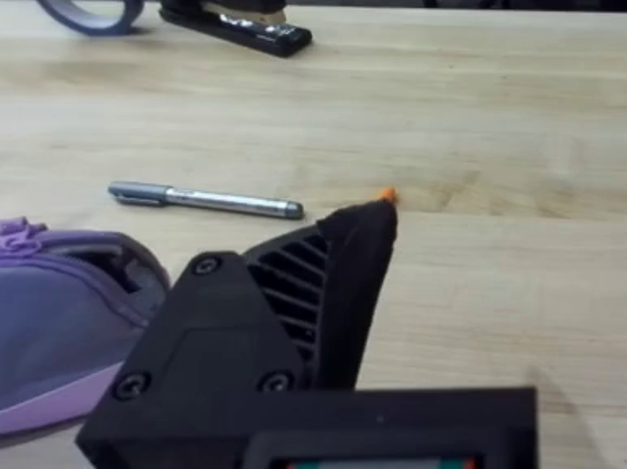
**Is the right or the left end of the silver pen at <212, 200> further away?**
Left

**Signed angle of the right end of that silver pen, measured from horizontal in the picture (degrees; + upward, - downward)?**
-6

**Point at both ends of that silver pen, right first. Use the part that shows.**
<303, 211> and <108, 189>

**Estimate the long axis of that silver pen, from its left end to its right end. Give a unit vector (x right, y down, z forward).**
x=0.89, y=0.12, z=-0.45

